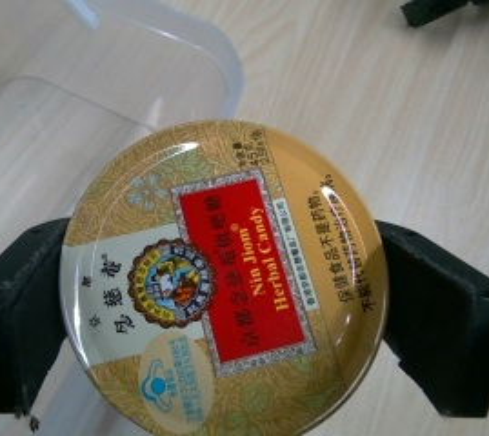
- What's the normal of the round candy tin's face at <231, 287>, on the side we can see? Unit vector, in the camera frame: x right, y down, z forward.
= (0.18, -0.18, -0.97)
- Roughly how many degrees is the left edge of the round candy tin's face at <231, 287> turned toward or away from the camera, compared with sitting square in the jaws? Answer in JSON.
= {"direction": "toward", "degrees": 1}
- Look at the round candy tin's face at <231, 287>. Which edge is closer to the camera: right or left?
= Left
